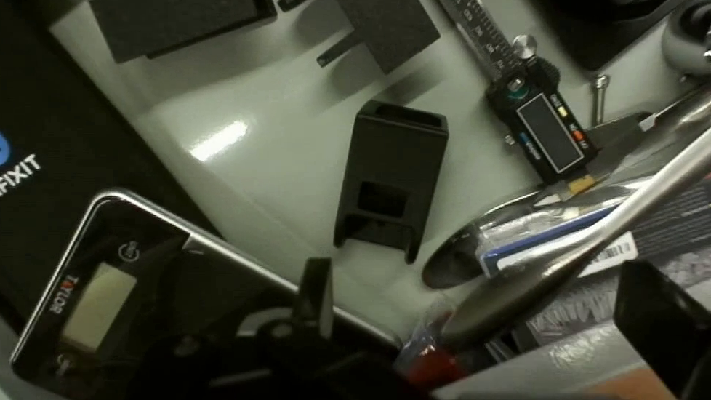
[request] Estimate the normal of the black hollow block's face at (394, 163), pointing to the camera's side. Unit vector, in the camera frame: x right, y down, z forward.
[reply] [-0.13, 0.36, -0.92]
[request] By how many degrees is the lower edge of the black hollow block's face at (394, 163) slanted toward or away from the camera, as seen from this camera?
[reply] Away by 17°
